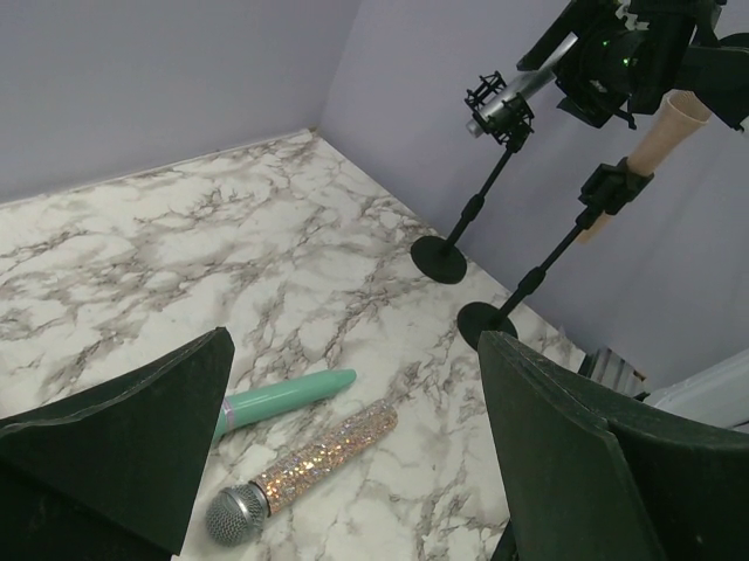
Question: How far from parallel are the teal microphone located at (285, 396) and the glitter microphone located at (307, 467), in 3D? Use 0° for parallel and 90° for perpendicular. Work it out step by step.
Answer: Ends: left (208, 420); right (356, 374)
Axis, right to left (right, down, forward): (-0.75, 0.12, -0.65)
Other ends: right (392, 407); left (210, 535)
Other axis, left to right: (0.66, -0.24, 0.71)
Result: 10°

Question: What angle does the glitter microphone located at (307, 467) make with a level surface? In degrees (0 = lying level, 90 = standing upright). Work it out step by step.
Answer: Ends: left (210, 535); right (392, 407)
Axis, right to left (right, down, forward): (-0.66, 0.24, -0.71)
Up: (0.38, -0.65, -0.65)
Result: 3°

